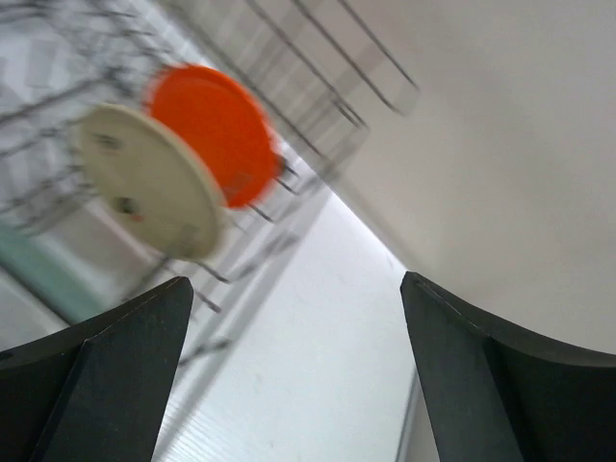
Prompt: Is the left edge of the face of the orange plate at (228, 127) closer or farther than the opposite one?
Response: Farther

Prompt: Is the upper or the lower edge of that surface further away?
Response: The lower edge

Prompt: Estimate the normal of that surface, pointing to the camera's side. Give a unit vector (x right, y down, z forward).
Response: [-0.35, 0.60, -0.72]

